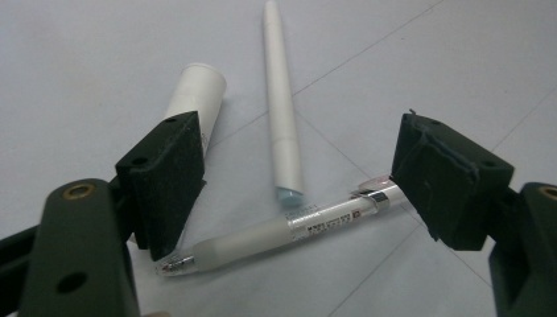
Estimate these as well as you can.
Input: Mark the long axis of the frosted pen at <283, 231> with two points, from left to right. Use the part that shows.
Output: <156, 272> and <402, 191>
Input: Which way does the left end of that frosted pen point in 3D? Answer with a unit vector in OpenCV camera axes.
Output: (-0.95, 0.29, -0.10)
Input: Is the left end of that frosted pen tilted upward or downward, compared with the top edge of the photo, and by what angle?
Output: 18° down
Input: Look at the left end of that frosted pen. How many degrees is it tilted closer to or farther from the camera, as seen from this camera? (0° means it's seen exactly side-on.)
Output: 3° closer
